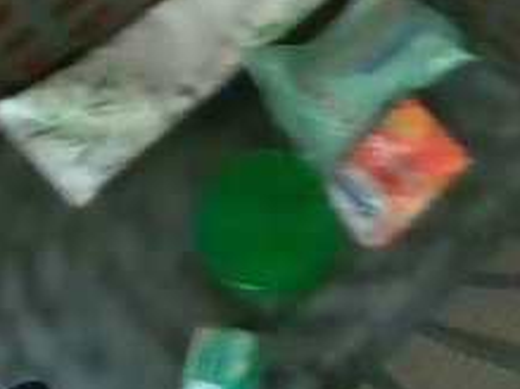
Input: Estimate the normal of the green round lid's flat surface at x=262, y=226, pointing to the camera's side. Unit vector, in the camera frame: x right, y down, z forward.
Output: [-0.12, -0.16, -0.98]
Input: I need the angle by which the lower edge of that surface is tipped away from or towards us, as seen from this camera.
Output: 7° towards us
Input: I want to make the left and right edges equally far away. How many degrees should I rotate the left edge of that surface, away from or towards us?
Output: Turn it 7° towards us
